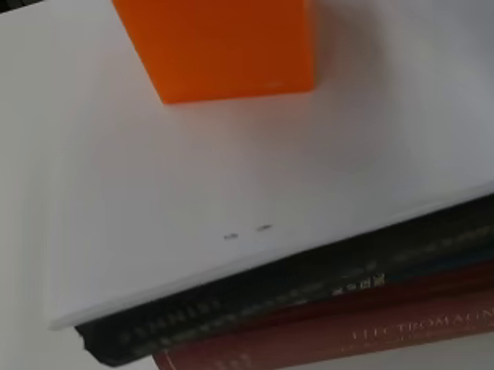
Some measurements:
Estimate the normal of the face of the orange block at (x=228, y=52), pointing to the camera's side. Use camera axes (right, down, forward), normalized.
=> [-0.07, 0.85, -0.52]
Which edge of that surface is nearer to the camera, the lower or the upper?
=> The upper edge.
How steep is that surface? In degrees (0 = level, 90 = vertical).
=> 88°.
